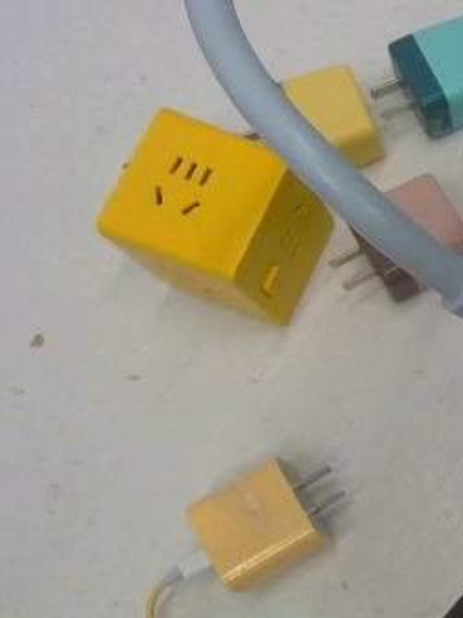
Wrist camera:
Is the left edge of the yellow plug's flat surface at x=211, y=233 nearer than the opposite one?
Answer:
no
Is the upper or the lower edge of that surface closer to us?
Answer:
lower
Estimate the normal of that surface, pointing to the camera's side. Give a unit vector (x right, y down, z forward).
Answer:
x=-0.39, y=-0.31, z=-0.87
